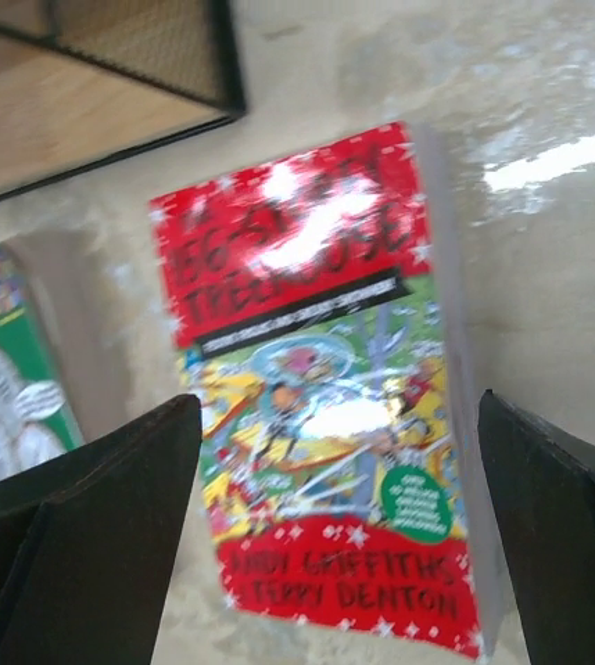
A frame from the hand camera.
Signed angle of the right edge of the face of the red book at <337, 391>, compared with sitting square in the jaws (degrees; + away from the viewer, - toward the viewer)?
-28
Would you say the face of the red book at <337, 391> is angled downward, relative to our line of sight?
yes
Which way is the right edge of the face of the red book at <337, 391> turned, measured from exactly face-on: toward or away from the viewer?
toward
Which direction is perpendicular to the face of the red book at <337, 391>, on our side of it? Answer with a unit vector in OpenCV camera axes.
x=-0.54, y=0.17, z=-0.82
